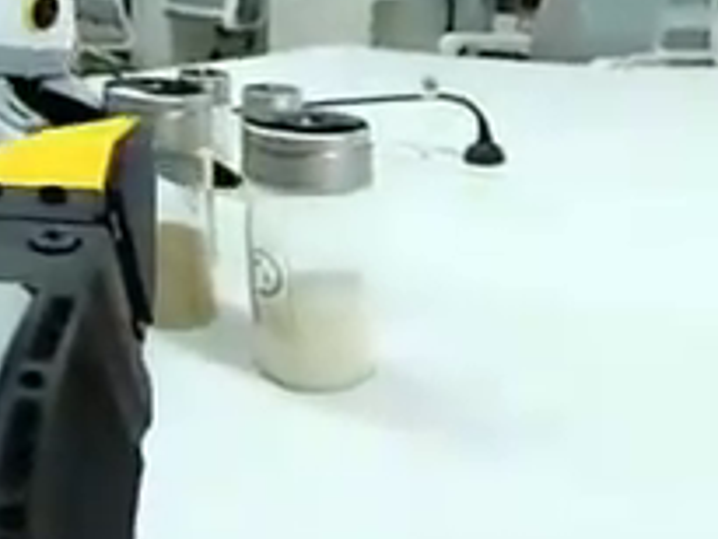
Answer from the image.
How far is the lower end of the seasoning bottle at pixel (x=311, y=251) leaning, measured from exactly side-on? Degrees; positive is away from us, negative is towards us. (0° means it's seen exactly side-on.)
24
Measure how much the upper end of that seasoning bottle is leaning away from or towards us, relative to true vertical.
Away by 2 degrees.
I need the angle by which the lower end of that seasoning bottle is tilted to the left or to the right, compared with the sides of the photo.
Right by 4 degrees.
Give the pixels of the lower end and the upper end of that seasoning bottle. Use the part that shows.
(x=323, y=390) and (x=306, y=109)
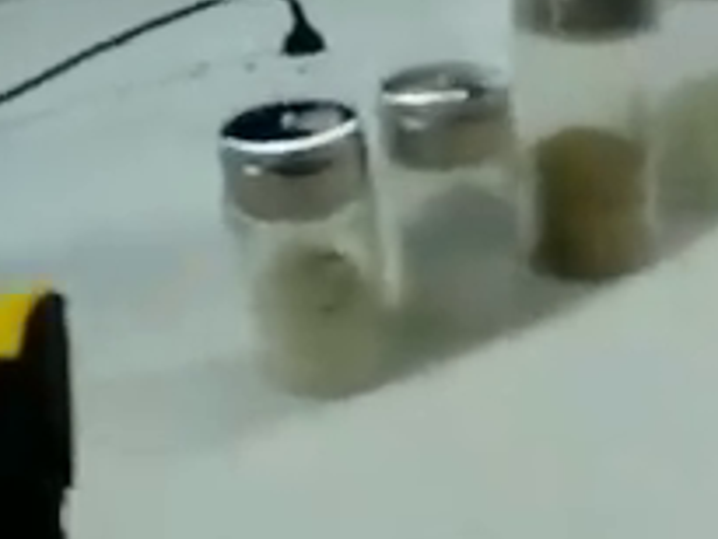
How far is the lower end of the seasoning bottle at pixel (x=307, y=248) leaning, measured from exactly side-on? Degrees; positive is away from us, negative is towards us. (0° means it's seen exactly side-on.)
31
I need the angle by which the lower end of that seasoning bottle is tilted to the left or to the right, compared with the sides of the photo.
Right by 9 degrees.
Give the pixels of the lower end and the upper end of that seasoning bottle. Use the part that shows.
(x=332, y=393) and (x=288, y=101)
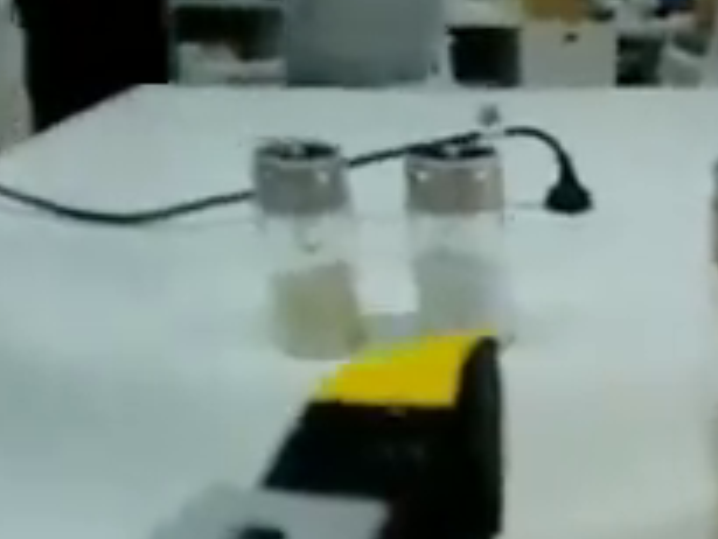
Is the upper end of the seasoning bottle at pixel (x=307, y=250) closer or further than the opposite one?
Closer.
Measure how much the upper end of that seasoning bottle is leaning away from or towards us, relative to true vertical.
0 degrees.
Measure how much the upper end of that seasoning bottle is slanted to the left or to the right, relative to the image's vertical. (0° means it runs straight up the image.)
Left by 5 degrees.
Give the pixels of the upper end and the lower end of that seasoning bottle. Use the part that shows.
(x=301, y=141) and (x=321, y=358)
